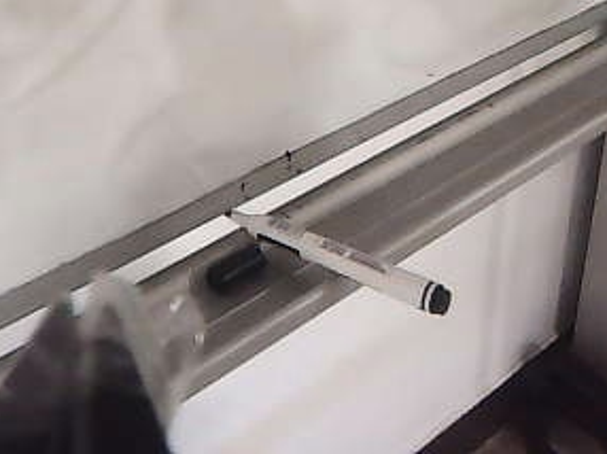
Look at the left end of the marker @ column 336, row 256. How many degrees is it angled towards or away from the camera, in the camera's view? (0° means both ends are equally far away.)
25° away.
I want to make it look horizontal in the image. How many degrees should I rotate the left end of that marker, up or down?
Turn it 24° down.
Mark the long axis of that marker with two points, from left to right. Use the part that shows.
column 231, row 210 and column 449, row 306
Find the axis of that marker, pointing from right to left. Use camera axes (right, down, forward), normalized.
x=-0.83, y=-0.33, z=0.45
